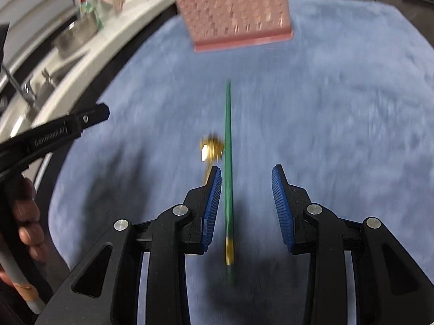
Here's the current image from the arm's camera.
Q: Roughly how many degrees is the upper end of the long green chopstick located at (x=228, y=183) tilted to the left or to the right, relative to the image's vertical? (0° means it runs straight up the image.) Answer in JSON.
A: {"direction": "left", "degrees": 1}
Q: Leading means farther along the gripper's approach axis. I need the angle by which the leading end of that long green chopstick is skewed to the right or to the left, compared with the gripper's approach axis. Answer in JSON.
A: {"direction": "left", "degrees": 4}
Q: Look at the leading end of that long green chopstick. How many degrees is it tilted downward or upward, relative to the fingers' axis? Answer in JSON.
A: {"direction": "up", "degrees": 35}
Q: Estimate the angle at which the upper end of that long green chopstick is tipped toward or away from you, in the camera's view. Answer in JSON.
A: {"direction": "away", "degrees": 30}
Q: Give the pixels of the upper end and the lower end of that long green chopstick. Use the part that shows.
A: (x=228, y=82) and (x=231, y=282)
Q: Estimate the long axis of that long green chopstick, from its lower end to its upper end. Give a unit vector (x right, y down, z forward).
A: (0.03, -0.88, 0.48)
